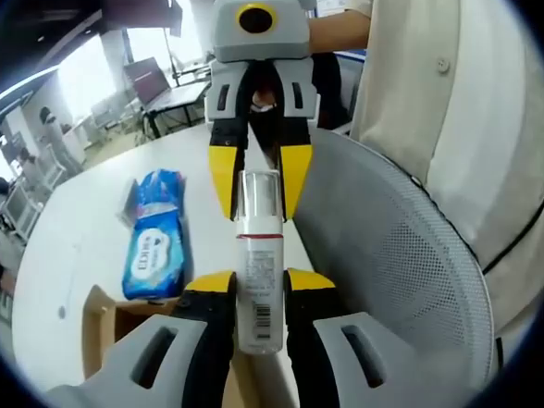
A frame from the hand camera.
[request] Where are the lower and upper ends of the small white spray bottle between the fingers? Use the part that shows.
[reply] column 260, row 354 and column 261, row 170
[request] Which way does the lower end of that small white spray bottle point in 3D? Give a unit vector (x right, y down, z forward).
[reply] x=0.02, y=0.96, z=-0.27
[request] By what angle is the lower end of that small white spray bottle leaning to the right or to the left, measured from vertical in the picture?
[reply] 0°
